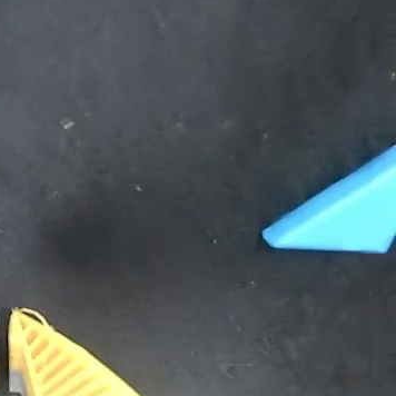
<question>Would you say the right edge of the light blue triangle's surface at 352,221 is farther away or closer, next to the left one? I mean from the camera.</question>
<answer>farther away</answer>
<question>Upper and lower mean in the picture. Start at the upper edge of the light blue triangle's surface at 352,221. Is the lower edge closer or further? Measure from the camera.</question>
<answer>further</answer>
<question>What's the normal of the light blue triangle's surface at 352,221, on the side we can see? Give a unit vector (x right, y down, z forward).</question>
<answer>x=0.32, y=0.42, z=-0.85</answer>
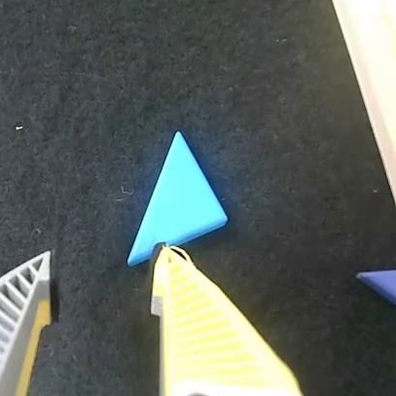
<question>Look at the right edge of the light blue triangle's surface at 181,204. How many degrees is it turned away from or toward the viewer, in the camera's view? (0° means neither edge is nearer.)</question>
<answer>toward the viewer by 2°</answer>
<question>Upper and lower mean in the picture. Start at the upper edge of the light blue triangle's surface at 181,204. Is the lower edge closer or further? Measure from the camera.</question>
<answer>closer</answer>
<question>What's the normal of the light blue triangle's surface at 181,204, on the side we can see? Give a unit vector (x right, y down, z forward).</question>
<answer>x=0.00, y=-0.22, z=-0.98</answer>
